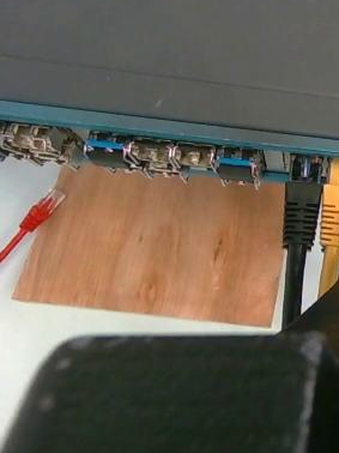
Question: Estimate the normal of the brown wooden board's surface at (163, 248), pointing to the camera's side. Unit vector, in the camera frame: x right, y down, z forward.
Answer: x=-0.28, y=-0.29, z=-0.92

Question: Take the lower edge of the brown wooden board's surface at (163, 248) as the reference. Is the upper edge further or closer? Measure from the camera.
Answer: further

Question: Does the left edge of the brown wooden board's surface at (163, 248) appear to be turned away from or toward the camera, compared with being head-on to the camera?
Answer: away

